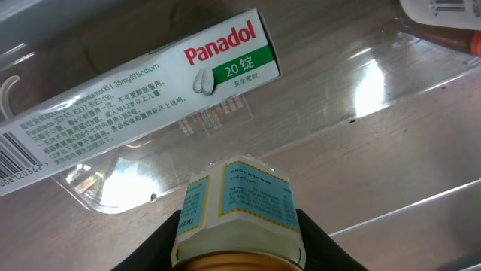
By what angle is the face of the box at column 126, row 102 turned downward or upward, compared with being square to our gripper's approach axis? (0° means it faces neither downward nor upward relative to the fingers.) 4 degrees downward.
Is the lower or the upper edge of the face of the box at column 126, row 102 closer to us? The upper edge.
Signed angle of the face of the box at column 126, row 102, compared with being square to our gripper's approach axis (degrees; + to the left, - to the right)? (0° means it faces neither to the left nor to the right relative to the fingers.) -7
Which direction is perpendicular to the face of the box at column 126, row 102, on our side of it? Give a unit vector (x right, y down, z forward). [0.11, 0.50, -0.86]
